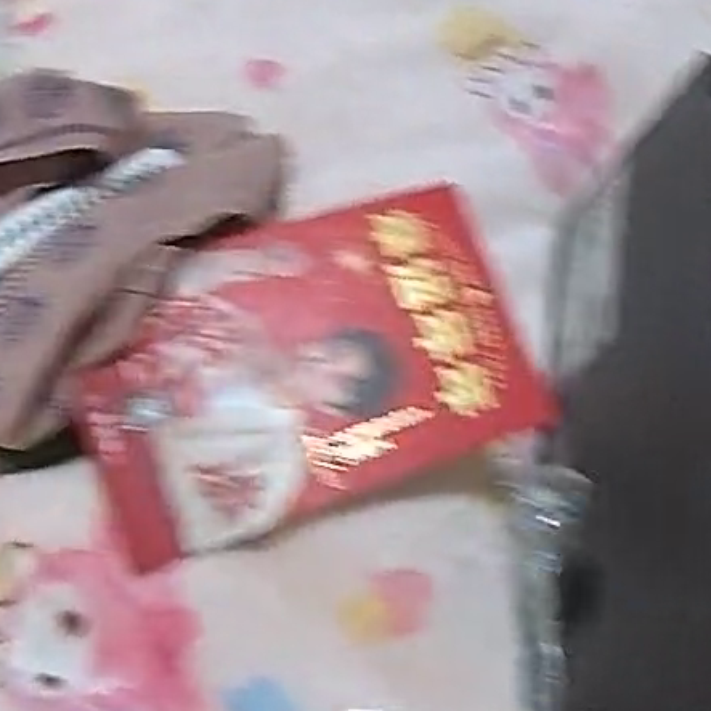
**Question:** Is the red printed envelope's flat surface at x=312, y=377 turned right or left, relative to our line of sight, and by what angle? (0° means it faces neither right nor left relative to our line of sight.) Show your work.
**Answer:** Normal (right, down, forward): x=0.14, y=-0.32, z=-0.94
Result: 6° right

